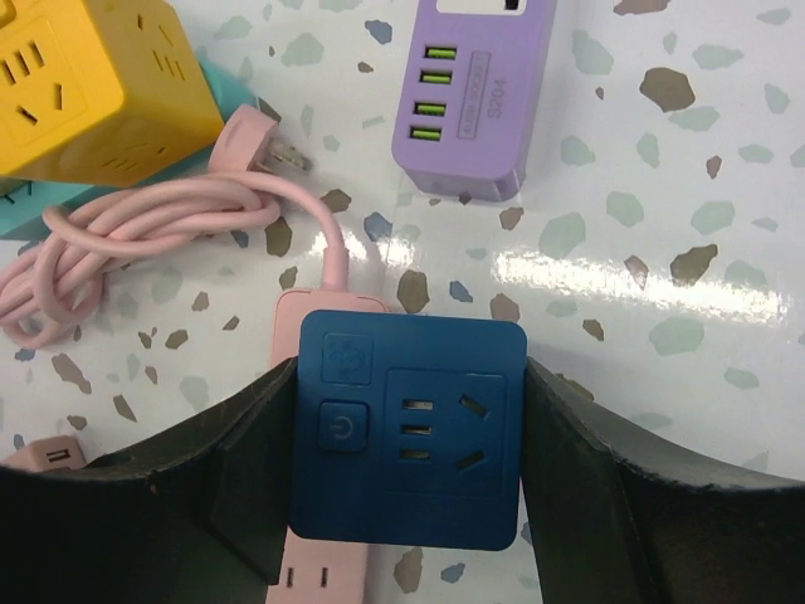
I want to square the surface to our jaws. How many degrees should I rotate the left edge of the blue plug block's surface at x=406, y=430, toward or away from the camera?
turn it toward the camera by 2 degrees
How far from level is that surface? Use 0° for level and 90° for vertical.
14 degrees
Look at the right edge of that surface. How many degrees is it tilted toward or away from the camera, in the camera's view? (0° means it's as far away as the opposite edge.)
toward the camera by 3 degrees
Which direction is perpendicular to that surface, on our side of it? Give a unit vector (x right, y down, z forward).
(-0.05, -0.15, -0.99)
